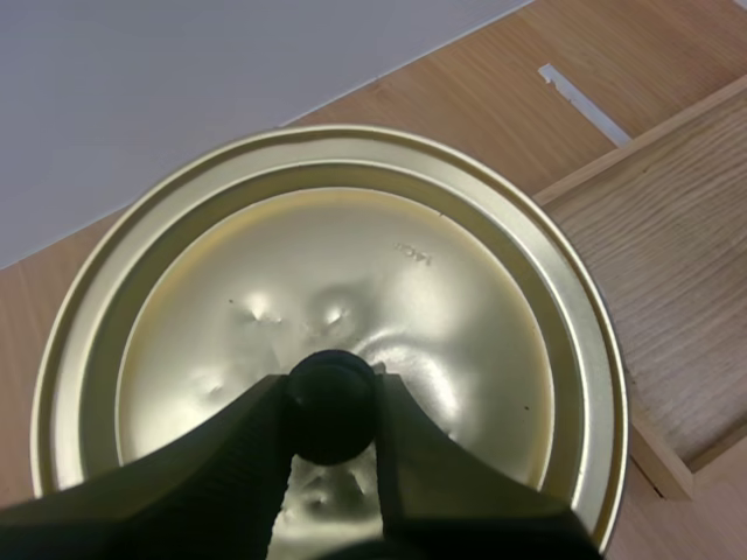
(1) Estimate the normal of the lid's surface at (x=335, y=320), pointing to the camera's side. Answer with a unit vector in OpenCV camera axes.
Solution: (-0.02, -0.13, -0.99)
